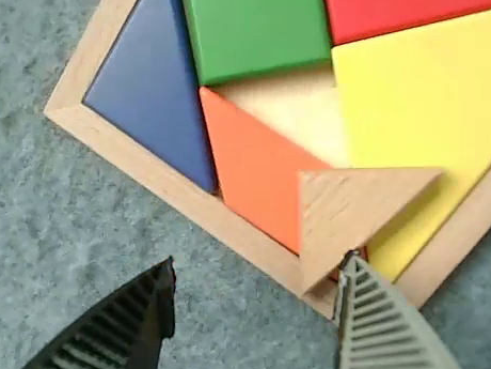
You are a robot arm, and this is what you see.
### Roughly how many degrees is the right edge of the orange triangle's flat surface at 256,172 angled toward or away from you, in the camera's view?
7 degrees toward

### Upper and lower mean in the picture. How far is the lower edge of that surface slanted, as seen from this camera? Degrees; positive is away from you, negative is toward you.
5

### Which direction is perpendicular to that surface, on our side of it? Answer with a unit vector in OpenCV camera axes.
[-0.14, 0.11, -0.98]

